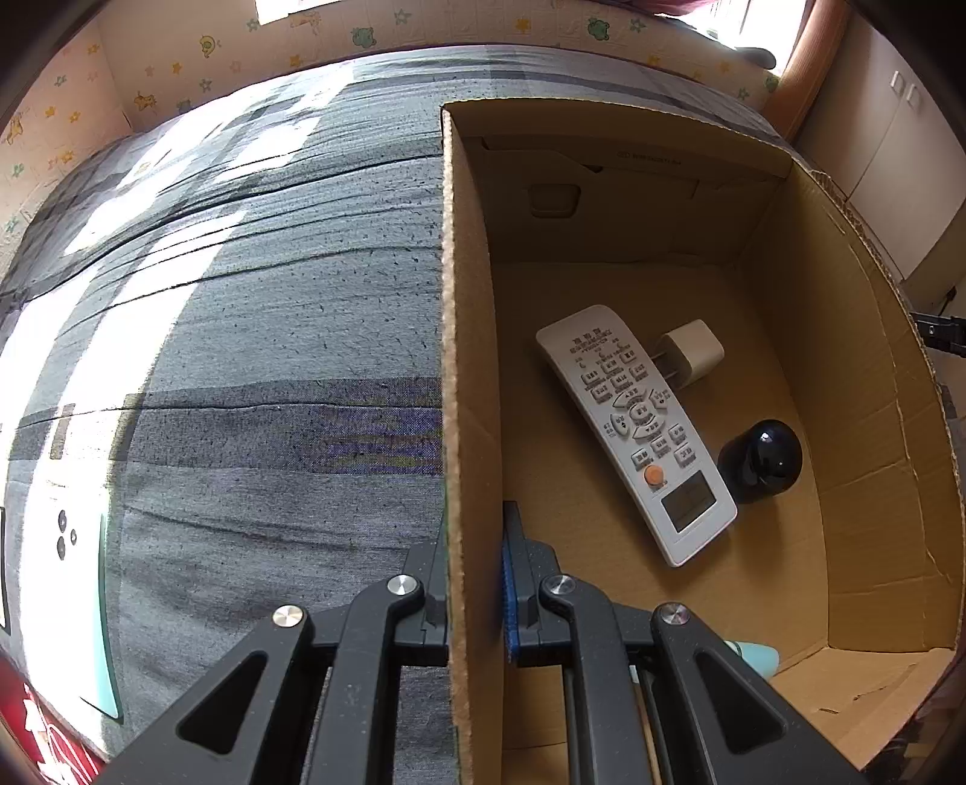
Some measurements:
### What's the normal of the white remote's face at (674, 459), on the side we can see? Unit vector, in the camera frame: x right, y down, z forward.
x=0.01, y=-0.34, z=-0.94

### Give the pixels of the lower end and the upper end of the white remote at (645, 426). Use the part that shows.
(708, 549) and (569, 309)

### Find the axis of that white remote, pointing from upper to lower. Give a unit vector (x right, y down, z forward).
x=0.47, y=0.83, z=-0.29

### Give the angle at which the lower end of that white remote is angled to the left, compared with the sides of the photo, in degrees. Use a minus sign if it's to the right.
-30

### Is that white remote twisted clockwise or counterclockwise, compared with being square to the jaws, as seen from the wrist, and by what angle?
32 degrees CCW.

